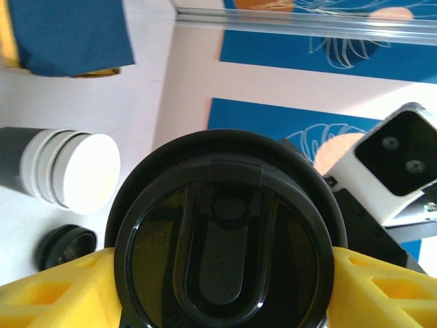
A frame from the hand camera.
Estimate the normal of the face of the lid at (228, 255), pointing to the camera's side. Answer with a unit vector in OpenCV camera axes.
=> (-0.02, 0.07, -1.00)
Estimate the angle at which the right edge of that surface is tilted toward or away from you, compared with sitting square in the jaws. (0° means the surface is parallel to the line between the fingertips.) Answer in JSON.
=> {"direction": "none", "degrees": 0}
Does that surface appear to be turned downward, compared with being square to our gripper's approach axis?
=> No
